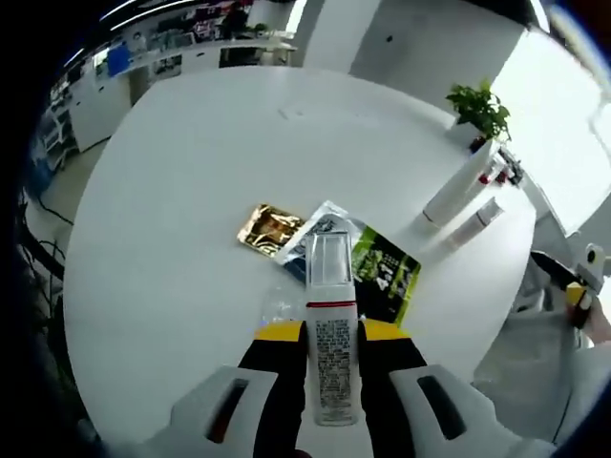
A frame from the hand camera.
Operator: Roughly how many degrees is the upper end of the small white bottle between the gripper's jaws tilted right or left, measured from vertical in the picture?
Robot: 2 deg left
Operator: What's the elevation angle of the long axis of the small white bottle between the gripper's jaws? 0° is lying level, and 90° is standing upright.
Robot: 15 deg
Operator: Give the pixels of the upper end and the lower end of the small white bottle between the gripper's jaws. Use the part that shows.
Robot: x=328, y=233 and x=335, y=426
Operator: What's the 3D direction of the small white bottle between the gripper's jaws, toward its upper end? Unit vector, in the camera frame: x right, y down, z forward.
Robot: [0.00, -0.95, 0.32]
